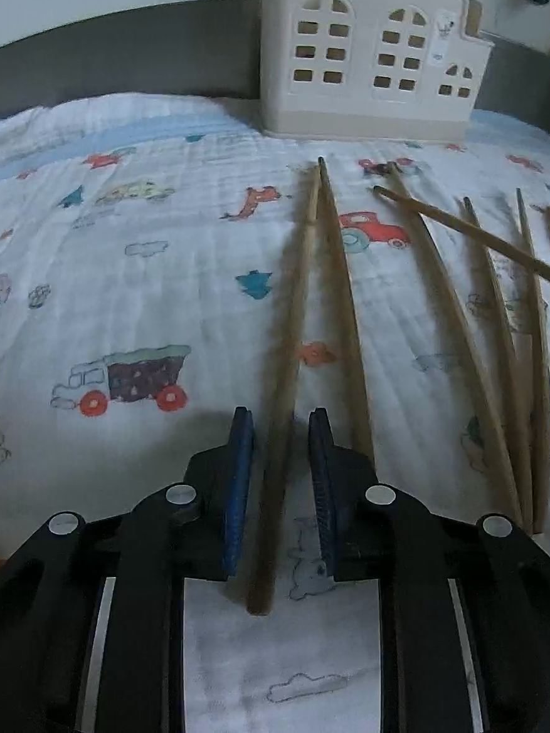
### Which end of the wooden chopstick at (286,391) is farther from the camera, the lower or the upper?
Upper

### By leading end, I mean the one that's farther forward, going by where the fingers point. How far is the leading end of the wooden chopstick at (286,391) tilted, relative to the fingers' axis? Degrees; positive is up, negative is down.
36

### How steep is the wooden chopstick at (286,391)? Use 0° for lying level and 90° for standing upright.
1 degree

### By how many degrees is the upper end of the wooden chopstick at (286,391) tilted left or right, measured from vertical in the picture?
Right by 8 degrees

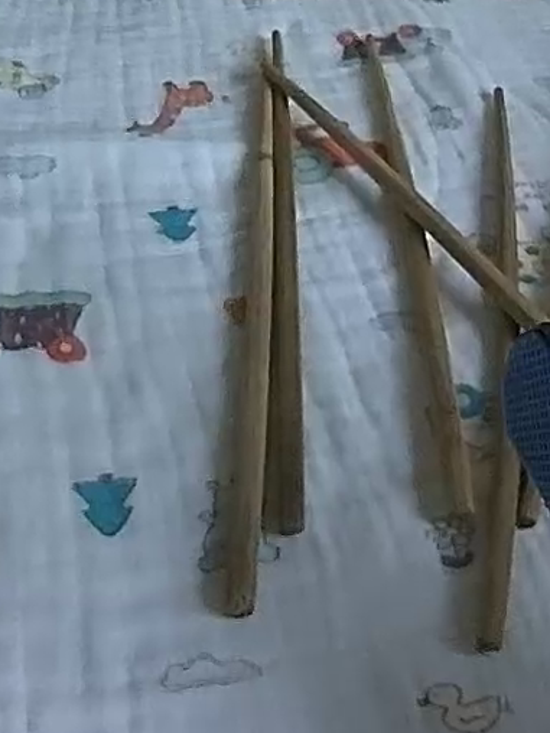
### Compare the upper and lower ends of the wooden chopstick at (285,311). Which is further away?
Upper

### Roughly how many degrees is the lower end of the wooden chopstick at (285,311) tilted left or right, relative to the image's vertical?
0 degrees

